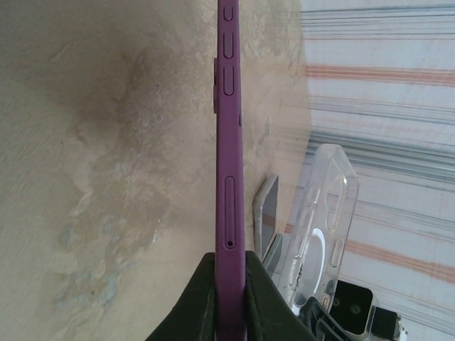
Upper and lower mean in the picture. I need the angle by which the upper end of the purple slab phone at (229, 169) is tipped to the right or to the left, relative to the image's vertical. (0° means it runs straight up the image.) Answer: Left by 1 degree
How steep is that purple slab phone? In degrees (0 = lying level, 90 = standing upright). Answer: 19 degrees
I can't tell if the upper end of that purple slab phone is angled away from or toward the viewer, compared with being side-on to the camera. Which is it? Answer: Away
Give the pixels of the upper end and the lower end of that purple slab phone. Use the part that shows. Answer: (225, 0) and (232, 340)
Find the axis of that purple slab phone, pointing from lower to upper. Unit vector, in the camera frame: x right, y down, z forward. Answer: (-0.02, -0.96, 0.29)
